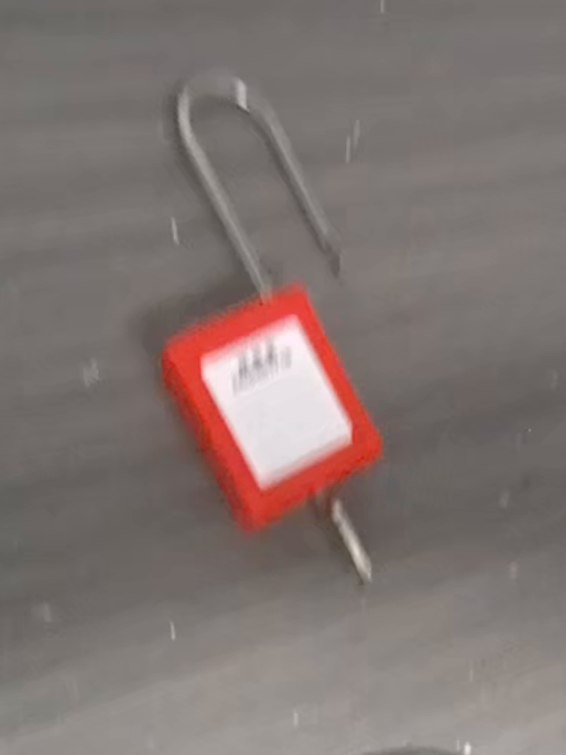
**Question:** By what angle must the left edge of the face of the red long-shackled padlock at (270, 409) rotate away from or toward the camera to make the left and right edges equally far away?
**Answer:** turn it 11 degrees away from the camera

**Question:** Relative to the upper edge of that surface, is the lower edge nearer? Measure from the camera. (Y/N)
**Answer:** Y

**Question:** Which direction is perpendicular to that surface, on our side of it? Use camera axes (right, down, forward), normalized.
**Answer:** x=0.19, y=-0.31, z=-0.93

